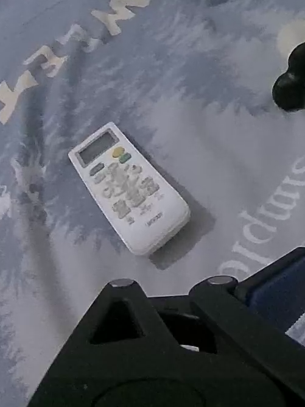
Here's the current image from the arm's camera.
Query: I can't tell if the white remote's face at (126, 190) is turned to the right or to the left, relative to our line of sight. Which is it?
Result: left
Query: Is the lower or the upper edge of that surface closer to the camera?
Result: lower
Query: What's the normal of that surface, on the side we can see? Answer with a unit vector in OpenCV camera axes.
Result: x=-0.38, y=-0.64, z=-0.66
